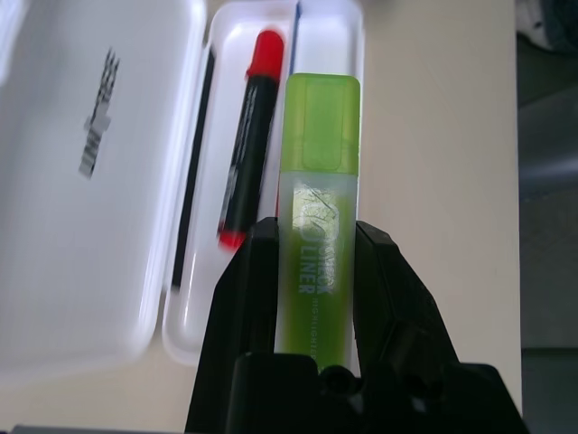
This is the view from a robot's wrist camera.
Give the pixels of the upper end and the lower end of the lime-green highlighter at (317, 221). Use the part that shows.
(322, 73) and (312, 369)
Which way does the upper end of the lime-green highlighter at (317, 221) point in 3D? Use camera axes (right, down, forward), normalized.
(0.04, -1.00, 0.08)
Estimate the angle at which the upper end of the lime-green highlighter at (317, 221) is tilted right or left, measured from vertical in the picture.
2° right
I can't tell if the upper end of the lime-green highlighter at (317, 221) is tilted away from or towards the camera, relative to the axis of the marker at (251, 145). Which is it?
towards
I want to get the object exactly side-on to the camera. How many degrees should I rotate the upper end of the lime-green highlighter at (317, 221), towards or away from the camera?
turn it 4° towards the camera
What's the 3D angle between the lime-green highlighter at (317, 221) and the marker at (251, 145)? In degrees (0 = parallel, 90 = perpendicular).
11°
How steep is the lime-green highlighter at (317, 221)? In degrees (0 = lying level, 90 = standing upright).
9°
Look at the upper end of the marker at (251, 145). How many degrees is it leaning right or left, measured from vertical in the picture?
10° right
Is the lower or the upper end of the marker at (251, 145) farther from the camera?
upper
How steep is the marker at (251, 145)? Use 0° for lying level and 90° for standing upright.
0°
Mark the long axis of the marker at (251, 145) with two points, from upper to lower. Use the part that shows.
(271, 30) and (233, 249)
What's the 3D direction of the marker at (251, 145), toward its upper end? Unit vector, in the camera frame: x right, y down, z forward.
(0.13, -0.96, 0.23)
